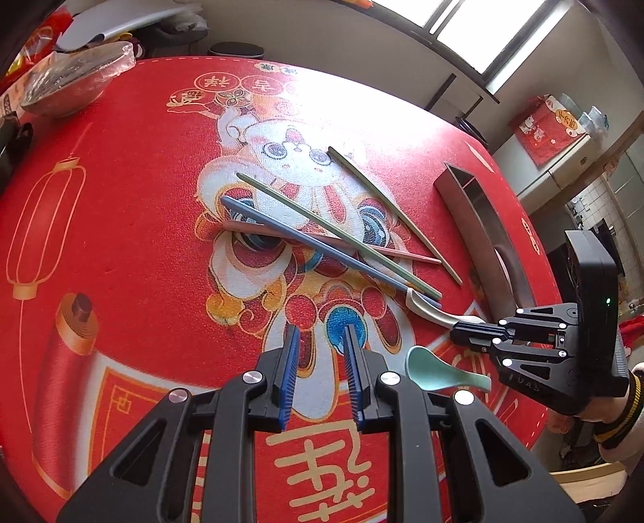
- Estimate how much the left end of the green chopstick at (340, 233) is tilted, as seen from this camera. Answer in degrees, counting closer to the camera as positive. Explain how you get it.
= Ends: left (236, 173); right (440, 298)
Axis, right to left (right, down, forward): (-0.85, -0.51, -0.09)
Result: 7
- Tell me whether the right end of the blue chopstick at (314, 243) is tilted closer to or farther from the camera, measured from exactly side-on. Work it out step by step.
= Ends: right (407, 290); left (220, 198)
Axis, left to right (right, down, forward): (0.88, 0.42, 0.23)
Result: farther
